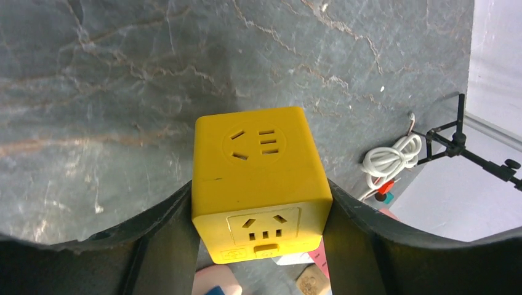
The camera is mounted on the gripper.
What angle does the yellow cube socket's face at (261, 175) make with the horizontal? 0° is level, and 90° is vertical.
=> 83 degrees
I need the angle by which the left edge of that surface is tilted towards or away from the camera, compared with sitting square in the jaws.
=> 0 degrees
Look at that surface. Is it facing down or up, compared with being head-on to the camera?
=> Up
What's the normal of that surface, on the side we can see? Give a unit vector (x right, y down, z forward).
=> (-0.02, -0.60, -0.80)
